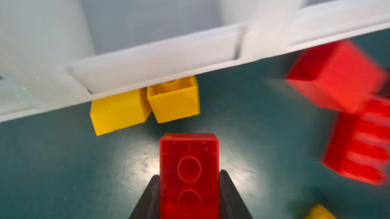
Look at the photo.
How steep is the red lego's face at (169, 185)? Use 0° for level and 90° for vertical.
11 degrees
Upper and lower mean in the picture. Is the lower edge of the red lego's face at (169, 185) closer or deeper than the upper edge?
Deeper
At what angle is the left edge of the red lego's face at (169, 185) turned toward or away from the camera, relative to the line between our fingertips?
3 degrees away
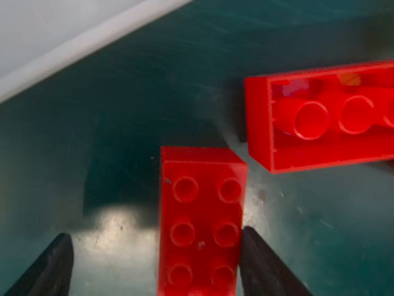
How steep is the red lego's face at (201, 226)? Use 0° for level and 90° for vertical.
3 degrees
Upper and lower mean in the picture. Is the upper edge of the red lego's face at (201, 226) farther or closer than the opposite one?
Closer
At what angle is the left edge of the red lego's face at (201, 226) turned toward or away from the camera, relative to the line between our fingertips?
1 degree away
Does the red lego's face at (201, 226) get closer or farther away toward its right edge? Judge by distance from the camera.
Farther away
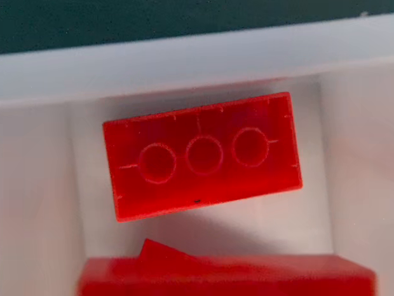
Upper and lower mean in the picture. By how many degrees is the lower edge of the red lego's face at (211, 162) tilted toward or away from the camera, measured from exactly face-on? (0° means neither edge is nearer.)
7 degrees away
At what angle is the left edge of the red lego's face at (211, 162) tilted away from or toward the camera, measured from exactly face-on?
4 degrees toward
